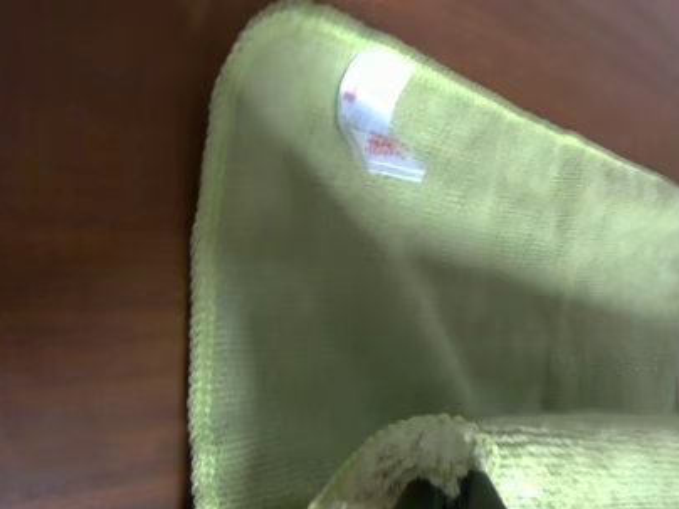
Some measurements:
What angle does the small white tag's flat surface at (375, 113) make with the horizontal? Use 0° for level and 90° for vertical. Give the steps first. Normal (right, down, forward): (0.54, 0.03, -0.84)
Up: (0.57, 0.00, -0.82)
Result: 3°.
